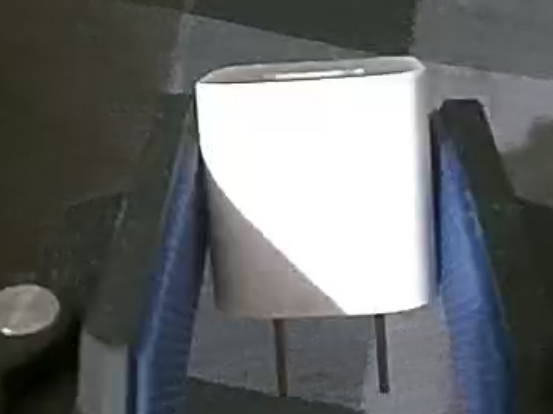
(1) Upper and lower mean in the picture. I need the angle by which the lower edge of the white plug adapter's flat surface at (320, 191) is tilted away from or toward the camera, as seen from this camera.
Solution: Away from the camera by 14°
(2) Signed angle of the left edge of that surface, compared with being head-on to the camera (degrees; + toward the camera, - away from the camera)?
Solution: -6
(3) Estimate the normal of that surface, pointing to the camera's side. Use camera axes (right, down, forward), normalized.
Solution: x=-0.15, y=0.26, z=-0.95
